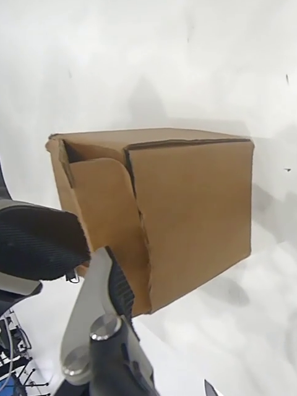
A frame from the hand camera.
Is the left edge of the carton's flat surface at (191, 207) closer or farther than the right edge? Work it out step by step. Normal (right, down, forward): (0.58, 0.11, -0.81)
Result: closer
